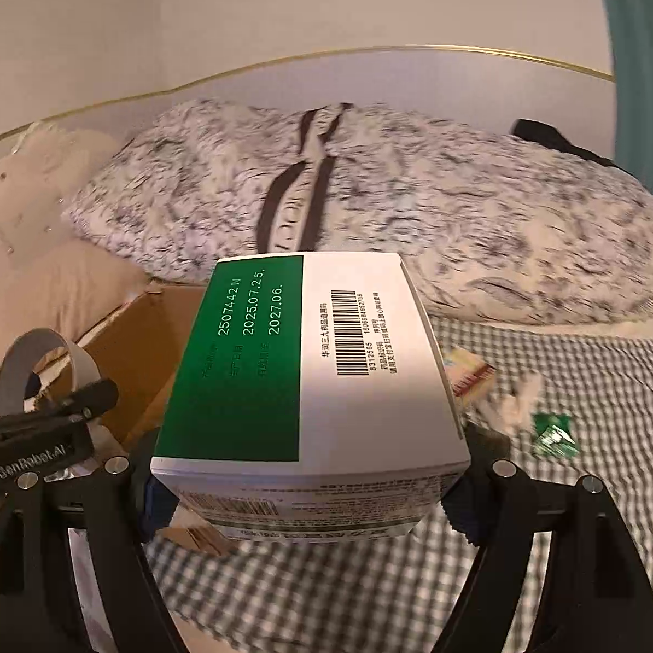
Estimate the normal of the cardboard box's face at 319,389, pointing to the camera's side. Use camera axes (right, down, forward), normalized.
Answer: x=-0.01, y=-0.71, z=-0.71
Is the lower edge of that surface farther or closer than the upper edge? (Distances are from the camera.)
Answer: closer
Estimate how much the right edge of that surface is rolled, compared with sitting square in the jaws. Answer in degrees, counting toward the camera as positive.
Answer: 3
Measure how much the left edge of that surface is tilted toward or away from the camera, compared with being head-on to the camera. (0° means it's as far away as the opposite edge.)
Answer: away from the camera by 2 degrees
